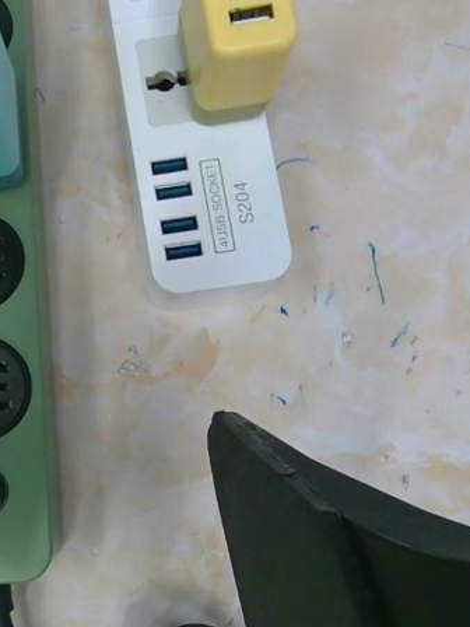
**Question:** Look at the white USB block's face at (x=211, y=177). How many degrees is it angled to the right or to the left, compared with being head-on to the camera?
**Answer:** right by 8°

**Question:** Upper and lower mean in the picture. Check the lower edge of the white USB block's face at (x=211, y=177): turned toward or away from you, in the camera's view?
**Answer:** toward

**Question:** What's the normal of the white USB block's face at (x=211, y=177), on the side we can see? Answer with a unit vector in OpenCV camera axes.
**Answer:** (0.17, -0.16, -0.97)

